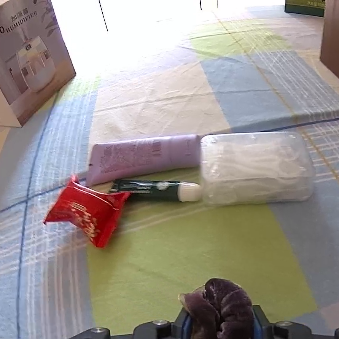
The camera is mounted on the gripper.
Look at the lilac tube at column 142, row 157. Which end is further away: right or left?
Left.
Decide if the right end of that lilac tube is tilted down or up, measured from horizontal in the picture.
Up.
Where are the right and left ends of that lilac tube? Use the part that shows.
column 202, row 148 and column 83, row 168
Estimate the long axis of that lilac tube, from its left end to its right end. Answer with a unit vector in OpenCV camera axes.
x=0.93, y=-0.11, z=-0.36
